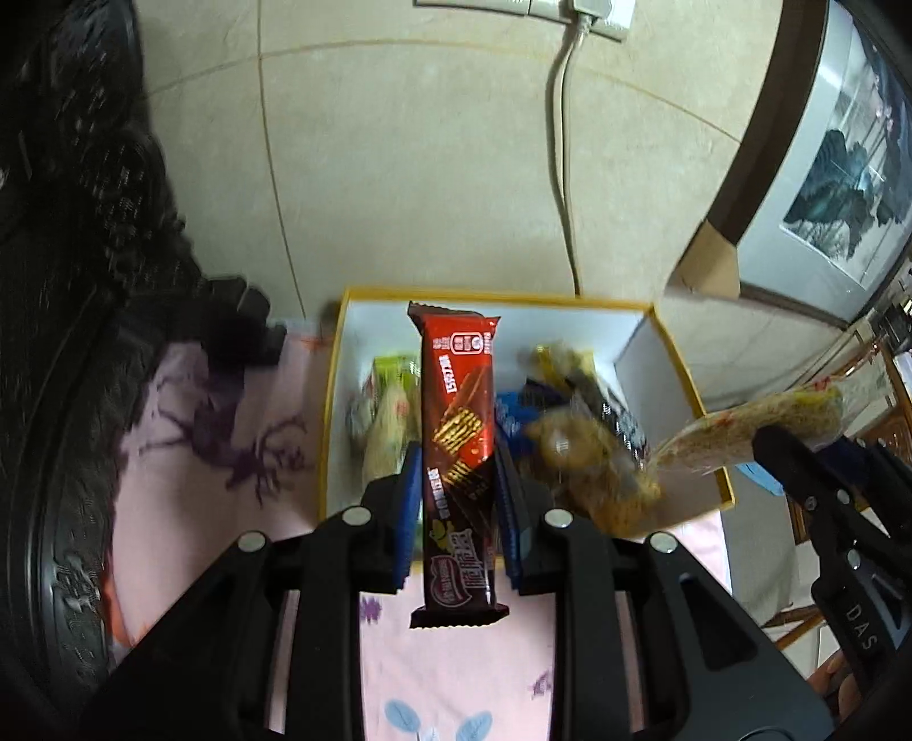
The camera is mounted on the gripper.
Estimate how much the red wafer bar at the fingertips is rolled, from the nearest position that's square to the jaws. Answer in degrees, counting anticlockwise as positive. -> 0
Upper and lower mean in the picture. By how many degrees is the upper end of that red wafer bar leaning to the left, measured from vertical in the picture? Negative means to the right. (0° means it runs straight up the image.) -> 0
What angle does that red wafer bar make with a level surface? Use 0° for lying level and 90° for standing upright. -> 18 deg
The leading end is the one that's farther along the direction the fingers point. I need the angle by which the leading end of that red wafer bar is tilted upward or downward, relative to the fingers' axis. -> 56 deg upward
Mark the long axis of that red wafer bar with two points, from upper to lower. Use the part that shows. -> 458,302 and 459,628
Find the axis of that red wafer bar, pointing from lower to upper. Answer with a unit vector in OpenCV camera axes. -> [0.00, -0.96, 0.29]
